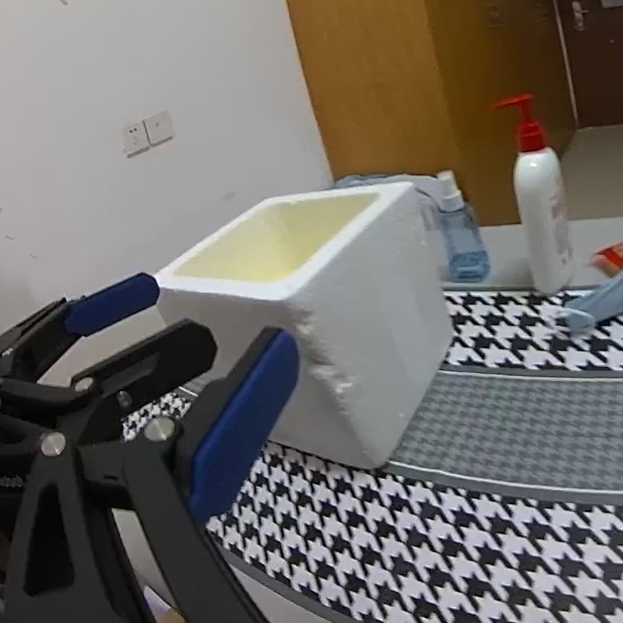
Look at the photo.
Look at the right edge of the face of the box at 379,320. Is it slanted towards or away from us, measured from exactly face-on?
Away.
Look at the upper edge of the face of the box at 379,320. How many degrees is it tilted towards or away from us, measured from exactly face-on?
4° towards.
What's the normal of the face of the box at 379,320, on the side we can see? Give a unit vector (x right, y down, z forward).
[0.75, 0.04, -0.67]
